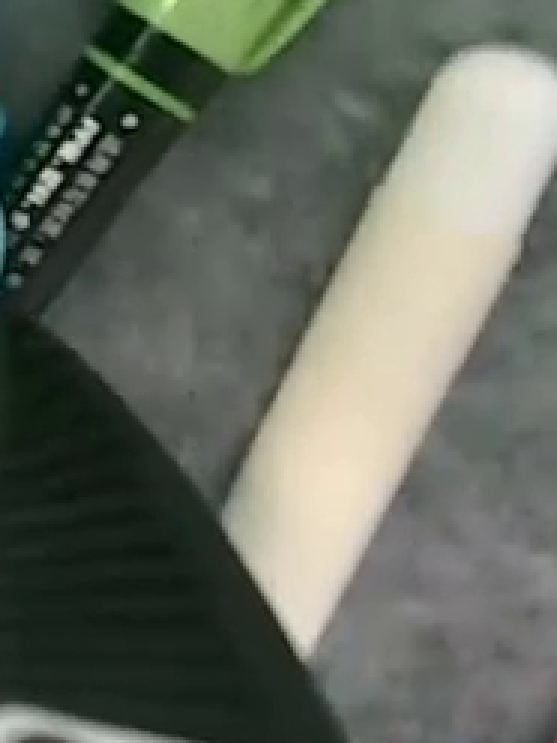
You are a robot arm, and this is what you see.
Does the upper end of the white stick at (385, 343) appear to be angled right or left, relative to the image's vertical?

Right.

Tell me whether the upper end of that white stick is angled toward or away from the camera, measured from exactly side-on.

Toward.

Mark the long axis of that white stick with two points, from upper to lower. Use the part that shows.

(527, 51) and (246, 625)

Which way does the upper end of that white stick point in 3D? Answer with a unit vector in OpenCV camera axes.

(0.42, -0.89, -0.20)

